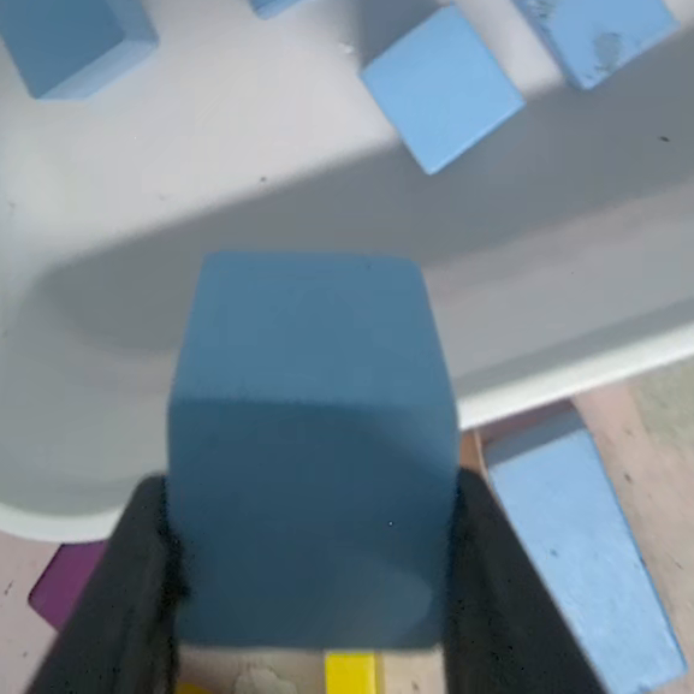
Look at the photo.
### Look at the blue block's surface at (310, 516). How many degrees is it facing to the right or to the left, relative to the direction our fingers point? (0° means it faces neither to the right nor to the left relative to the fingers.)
0°

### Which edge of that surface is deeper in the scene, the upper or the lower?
lower

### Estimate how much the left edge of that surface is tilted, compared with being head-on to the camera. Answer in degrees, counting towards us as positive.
0

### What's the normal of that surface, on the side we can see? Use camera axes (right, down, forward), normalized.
[0.04, 0.45, -0.89]

